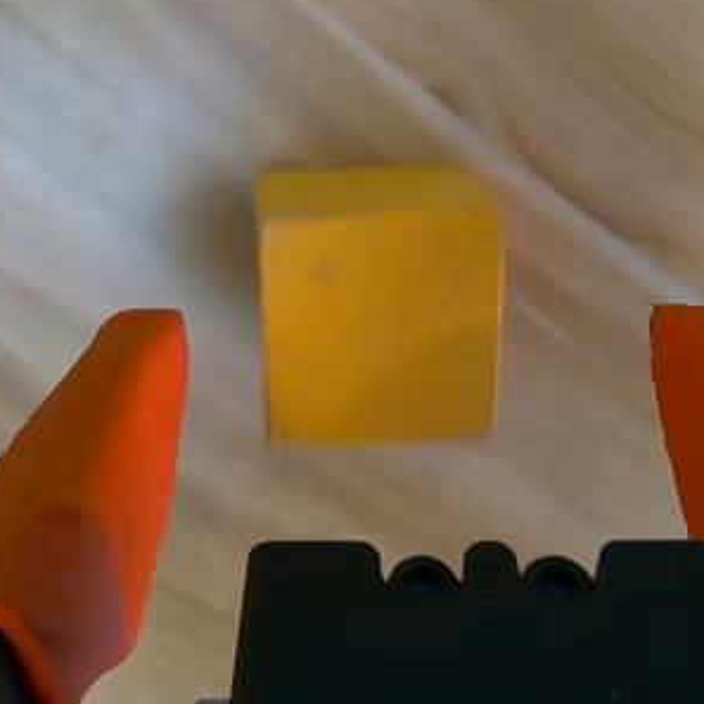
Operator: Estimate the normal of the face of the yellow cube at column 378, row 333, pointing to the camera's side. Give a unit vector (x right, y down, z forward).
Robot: x=0.07, y=0.41, z=-0.91
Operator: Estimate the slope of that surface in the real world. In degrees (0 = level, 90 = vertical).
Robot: 2 deg
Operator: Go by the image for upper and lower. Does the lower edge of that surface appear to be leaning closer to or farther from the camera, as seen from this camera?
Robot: farther
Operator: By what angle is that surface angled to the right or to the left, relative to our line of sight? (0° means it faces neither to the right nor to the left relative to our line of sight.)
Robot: 6 deg right
